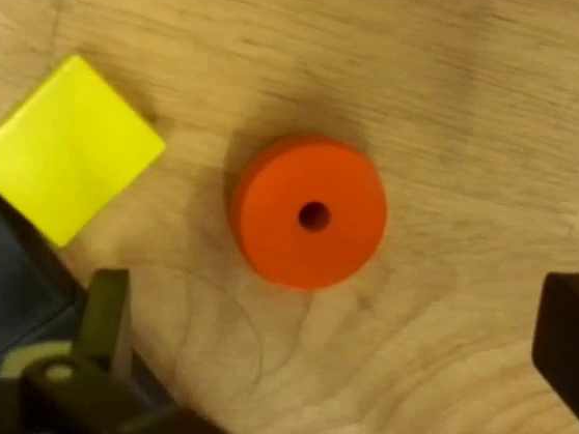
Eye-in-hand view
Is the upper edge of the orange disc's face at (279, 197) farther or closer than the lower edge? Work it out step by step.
Normal (right, down, forward): x=0.23, y=0.30, z=-0.93
Result: closer
